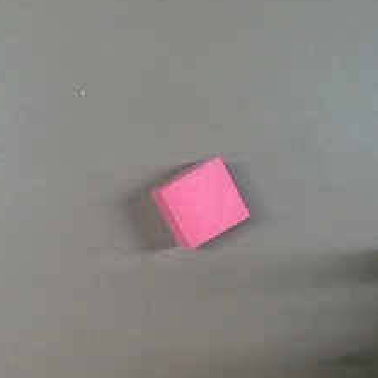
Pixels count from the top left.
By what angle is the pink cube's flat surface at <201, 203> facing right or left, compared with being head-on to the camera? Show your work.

Normal (right, down, forward): [0.15, -0.02, -0.99]
Result: 10° right

